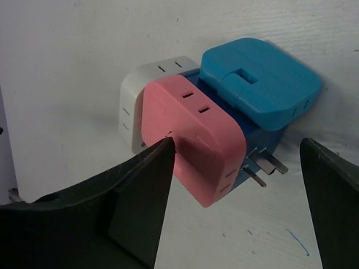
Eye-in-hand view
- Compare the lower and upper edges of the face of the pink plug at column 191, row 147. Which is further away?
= Lower
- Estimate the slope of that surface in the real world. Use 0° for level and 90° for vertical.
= 10 degrees
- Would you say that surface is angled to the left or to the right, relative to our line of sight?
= Left
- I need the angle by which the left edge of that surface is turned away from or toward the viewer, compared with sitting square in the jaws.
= Away by 40 degrees
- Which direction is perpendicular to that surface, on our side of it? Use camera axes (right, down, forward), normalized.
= x=-0.77, y=0.35, z=-0.53
